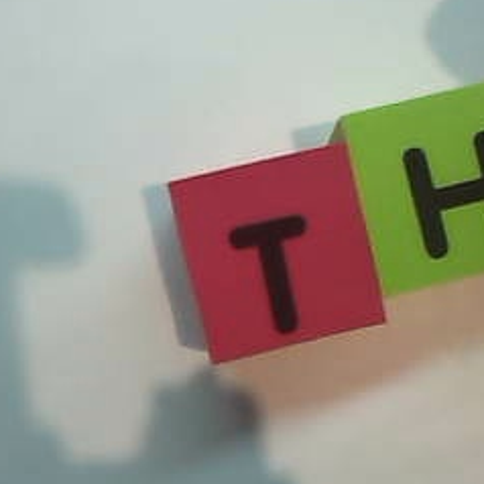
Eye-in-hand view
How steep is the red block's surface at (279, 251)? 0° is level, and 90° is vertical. 2°
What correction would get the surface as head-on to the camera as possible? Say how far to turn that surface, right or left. turn it 1° right
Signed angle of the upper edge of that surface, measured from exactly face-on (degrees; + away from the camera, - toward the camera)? 1
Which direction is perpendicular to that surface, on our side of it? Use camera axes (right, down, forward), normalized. (-0.05, -0.04, -1.00)
